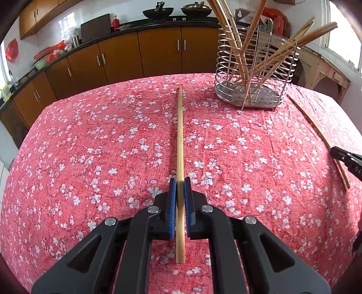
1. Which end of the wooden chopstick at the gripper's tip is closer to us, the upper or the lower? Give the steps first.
Ends: lower (180, 263); upper (180, 85)
Axis, upper to lower (right, down, forward): (0.00, 0.78, -0.62)
Result: the lower end
